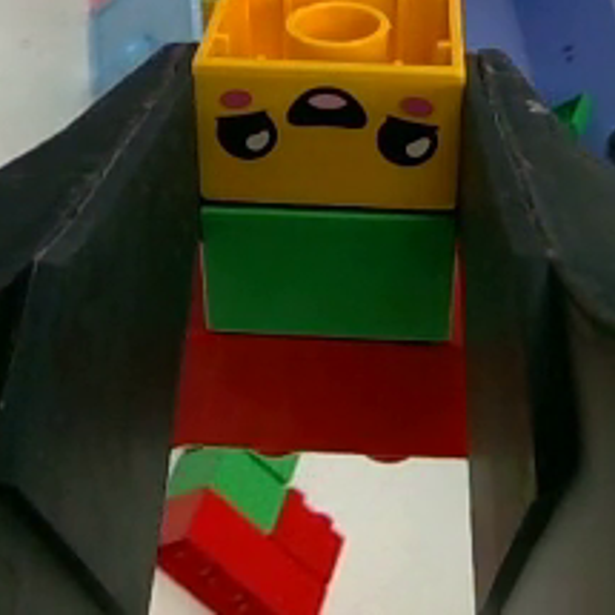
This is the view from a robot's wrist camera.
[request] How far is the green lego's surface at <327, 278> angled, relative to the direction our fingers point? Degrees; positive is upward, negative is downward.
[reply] 26
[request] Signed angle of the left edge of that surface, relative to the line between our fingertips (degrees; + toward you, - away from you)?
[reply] -4
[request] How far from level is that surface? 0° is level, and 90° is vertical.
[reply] 73 deg.
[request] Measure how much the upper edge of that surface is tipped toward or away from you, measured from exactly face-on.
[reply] 41 deg toward me.
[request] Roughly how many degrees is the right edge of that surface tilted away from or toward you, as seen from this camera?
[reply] 7 deg toward me.
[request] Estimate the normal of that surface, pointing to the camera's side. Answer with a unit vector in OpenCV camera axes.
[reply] x=-0.11, y=0.67, z=-0.73
